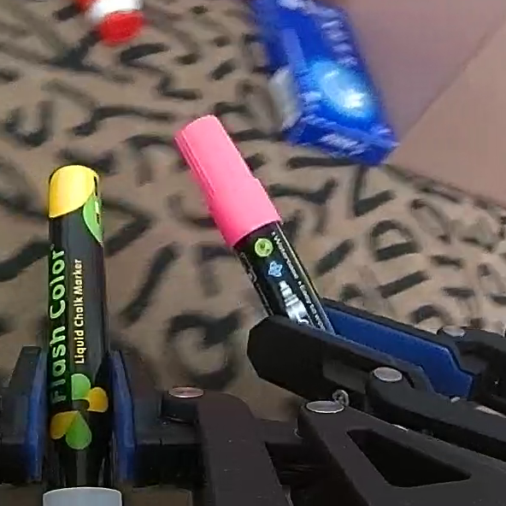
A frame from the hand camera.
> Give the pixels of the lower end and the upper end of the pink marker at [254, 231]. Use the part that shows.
[313, 341] and [192, 122]
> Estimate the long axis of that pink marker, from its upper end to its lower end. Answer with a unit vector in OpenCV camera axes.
(0.47, 0.85, -0.22)
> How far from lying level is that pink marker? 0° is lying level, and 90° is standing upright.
3 deg
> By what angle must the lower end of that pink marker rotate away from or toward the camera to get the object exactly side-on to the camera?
turn it away from the camera by 15 deg
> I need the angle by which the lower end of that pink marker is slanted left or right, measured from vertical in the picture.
right by 29 deg
